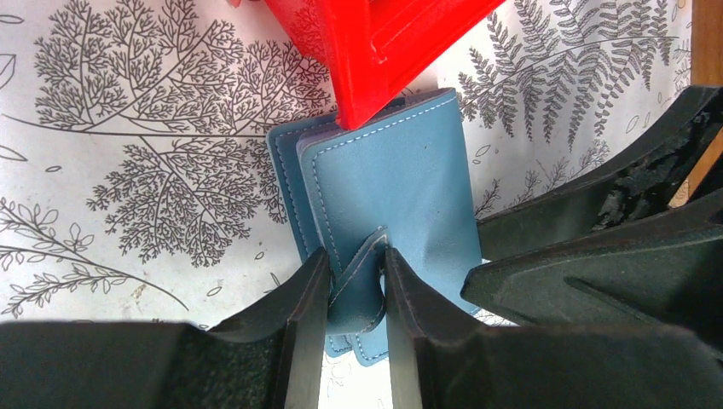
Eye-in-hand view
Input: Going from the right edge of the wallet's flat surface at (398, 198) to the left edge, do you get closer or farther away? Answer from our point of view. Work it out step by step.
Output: Normal (right, down, forward): [0.51, 0.24, -0.83]
Result: Closer
